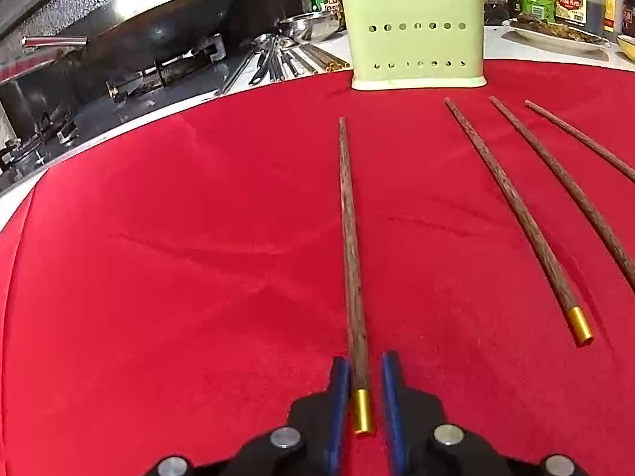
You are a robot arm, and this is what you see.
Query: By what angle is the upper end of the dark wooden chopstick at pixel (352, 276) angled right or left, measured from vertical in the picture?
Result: Left by 4 degrees
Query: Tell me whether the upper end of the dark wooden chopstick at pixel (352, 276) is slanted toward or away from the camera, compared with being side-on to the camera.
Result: Away from the camera
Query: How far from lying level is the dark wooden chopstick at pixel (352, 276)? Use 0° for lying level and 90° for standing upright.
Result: 1 degree
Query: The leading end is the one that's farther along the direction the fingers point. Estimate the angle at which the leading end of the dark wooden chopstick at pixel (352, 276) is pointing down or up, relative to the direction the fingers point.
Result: Up by 33 degrees
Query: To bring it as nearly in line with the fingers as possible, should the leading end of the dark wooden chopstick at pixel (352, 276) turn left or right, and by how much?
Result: Turn it right by 4 degrees
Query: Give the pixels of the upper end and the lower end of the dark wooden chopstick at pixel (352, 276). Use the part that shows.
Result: (341, 118) and (364, 435)
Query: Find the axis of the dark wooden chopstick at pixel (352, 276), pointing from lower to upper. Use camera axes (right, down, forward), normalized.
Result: x=0.02, y=-0.66, z=0.75
